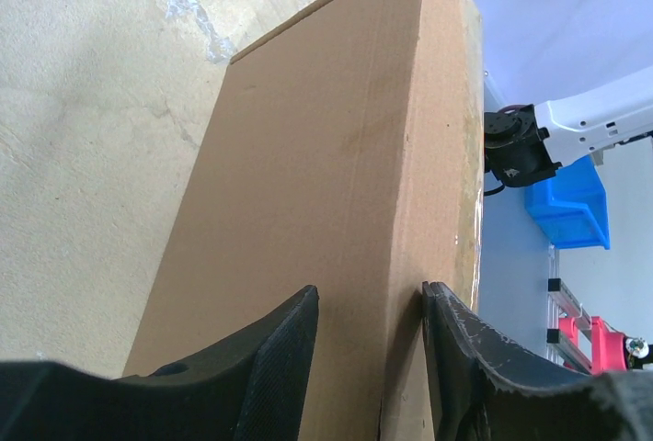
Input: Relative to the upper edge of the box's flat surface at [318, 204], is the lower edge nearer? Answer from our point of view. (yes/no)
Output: yes
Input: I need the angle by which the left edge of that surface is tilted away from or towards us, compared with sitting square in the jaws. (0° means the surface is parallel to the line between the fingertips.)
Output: away from us by 36 degrees
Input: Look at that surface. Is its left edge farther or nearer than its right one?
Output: farther
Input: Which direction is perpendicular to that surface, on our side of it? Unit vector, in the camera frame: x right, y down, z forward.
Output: (-0.69, -0.36, -0.63)
